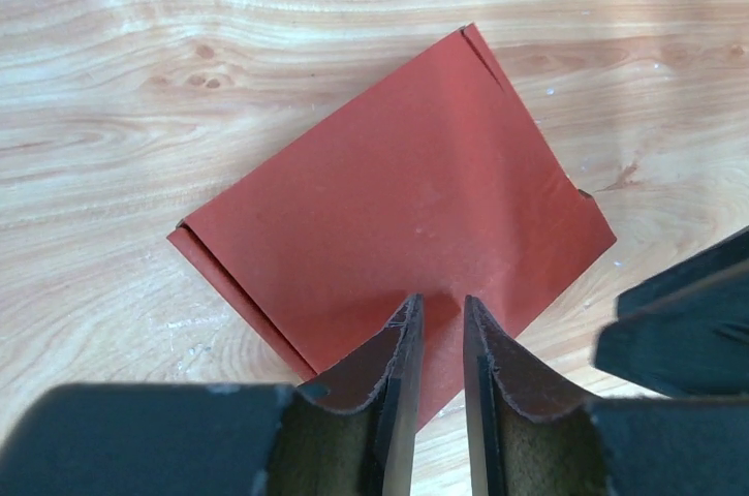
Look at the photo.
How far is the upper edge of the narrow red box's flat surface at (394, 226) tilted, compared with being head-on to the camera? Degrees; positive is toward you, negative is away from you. -4
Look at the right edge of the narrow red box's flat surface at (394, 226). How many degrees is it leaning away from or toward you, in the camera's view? 11° away
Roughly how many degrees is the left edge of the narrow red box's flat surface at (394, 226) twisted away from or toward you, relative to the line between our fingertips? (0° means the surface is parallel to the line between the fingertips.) 17° toward
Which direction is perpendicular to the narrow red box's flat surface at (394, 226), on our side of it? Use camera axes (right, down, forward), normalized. x=0.15, y=-0.03, z=-0.99
